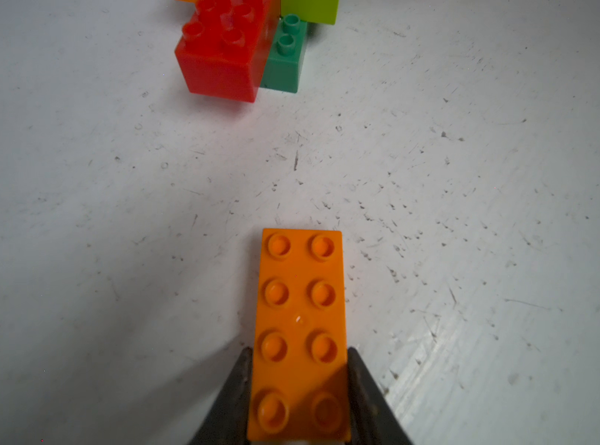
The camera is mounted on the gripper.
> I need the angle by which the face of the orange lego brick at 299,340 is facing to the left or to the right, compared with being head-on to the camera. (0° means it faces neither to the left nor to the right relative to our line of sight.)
3° right
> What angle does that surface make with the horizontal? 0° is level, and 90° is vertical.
0°
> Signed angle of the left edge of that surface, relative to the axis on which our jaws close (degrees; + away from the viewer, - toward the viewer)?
-3
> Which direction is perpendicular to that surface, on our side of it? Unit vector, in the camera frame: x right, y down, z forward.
x=0.05, y=-0.35, z=-0.93
